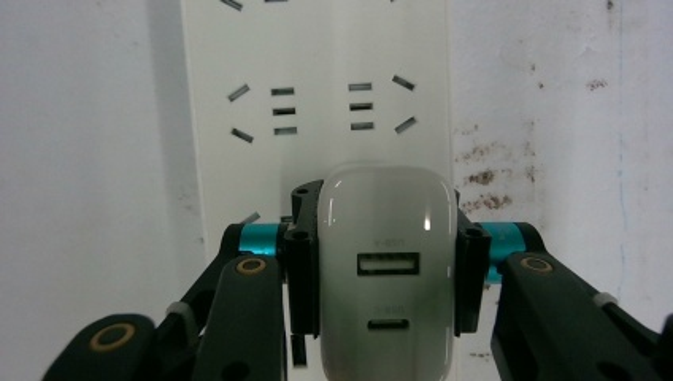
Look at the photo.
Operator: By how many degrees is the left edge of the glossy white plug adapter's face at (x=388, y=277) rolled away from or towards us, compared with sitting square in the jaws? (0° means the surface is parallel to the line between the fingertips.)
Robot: 0°
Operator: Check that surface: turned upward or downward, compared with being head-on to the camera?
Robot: Down
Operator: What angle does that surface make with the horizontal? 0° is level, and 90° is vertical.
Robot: 1°
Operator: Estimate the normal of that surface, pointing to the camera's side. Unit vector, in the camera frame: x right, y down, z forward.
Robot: x=0.00, y=0.12, z=-0.99
